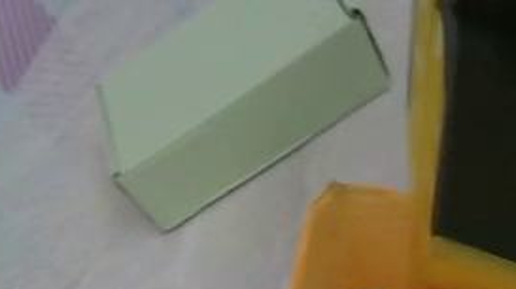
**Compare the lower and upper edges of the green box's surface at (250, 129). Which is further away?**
lower

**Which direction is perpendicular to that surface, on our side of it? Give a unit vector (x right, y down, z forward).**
[0.20, 0.45, -0.87]

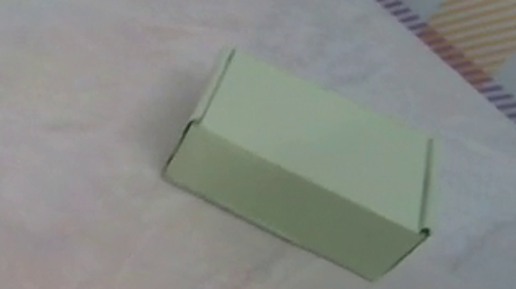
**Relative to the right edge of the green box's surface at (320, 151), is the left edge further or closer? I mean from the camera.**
closer

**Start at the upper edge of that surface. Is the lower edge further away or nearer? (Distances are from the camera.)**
nearer

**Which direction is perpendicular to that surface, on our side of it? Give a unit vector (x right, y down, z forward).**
[0.46, -0.73, -0.51]

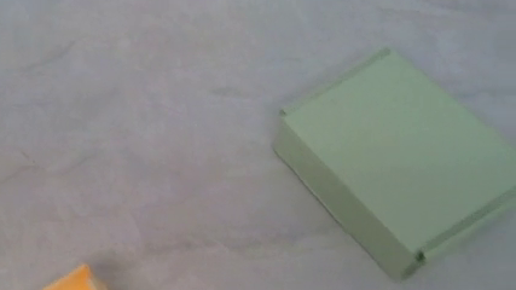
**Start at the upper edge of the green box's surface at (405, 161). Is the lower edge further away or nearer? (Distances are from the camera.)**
nearer

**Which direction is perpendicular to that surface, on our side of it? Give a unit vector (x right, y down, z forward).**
[0.05, -0.58, -0.82]

